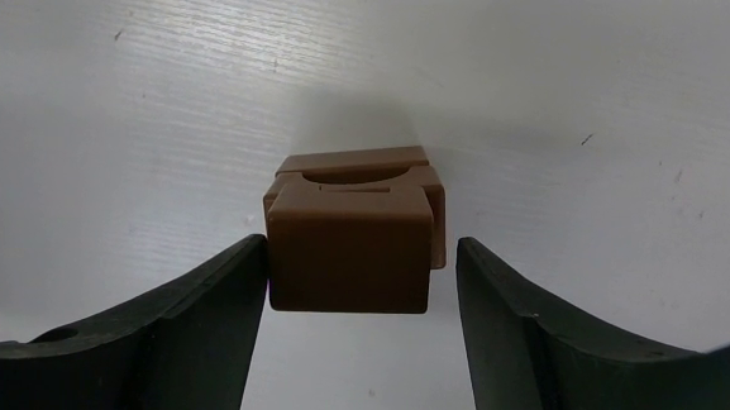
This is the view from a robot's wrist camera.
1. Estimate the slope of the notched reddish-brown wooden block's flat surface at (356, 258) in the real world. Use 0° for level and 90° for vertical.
2 deg
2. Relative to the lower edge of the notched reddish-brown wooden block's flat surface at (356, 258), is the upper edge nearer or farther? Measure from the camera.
Nearer
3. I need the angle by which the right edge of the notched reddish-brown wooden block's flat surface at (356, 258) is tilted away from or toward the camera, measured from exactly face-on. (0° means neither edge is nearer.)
4 deg toward the camera
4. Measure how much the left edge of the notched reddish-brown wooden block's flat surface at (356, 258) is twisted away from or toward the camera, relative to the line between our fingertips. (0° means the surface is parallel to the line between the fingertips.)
0 deg
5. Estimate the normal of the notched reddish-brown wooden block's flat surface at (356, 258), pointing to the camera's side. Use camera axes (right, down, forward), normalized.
x=-0.04, y=0.29, z=-0.96
